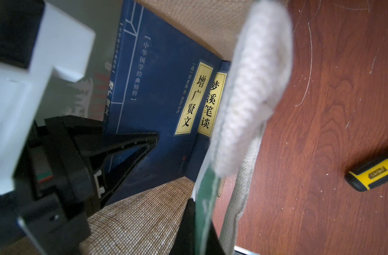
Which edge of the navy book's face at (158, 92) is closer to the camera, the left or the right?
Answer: the left edge
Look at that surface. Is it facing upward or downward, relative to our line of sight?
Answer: downward
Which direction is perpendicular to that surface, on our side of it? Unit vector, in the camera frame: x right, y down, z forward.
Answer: (0.66, 0.46, -0.59)
